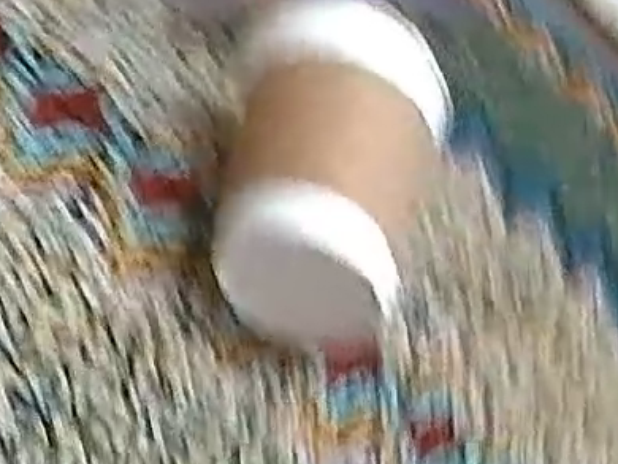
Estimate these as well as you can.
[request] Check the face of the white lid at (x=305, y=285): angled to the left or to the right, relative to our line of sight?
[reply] to the left
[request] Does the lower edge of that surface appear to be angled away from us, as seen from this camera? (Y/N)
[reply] Y
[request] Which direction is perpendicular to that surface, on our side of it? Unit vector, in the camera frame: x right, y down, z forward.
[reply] (-0.20, 0.73, -0.65)
